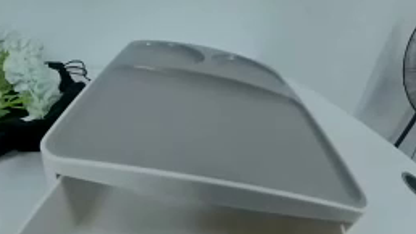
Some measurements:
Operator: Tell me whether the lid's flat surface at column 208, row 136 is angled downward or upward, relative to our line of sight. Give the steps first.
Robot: Normal (right, down, forward): (0.24, -0.85, -0.48)
Result: Up
